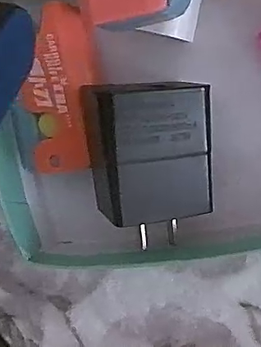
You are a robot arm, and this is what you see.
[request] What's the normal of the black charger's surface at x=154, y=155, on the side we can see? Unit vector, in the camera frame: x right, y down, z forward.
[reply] (0.23, 0.26, -0.94)
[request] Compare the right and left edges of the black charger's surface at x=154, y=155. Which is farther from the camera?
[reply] the right edge
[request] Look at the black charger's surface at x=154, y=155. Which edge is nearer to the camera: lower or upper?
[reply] the upper edge
